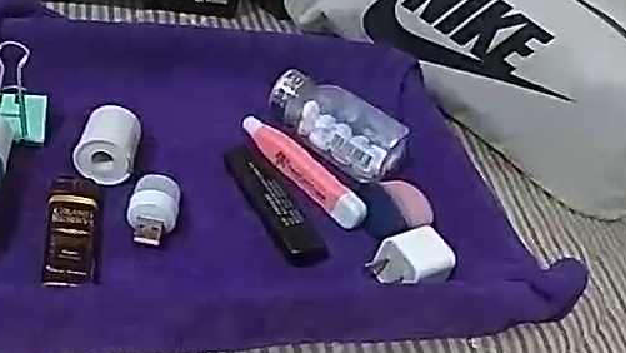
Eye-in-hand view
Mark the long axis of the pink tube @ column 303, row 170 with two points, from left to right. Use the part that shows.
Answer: column 243, row 120 and column 362, row 221
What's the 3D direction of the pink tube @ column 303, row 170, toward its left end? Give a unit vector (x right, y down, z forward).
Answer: [-0.70, -0.59, 0.41]
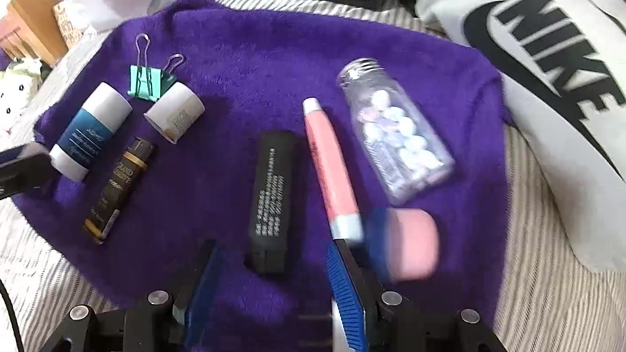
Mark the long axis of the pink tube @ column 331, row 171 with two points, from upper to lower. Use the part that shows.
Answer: column 308, row 98 and column 350, row 246
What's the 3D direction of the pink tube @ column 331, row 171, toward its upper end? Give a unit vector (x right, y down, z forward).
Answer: [-0.22, -0.88, 0.42]
